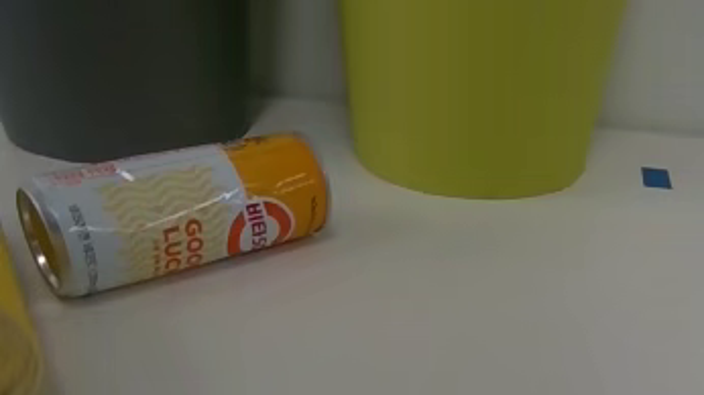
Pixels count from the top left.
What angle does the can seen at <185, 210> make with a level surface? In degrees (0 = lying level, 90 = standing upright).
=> 1°
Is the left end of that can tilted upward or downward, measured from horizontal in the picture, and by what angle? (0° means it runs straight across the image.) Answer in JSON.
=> {"direction": "down", "degrees": 13}
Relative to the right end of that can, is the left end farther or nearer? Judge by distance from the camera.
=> nearer
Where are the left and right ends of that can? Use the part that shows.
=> <29, 246> and <327, 179>
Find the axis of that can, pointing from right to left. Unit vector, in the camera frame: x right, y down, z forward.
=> x=-0.84, y=0.21, z=-0.50
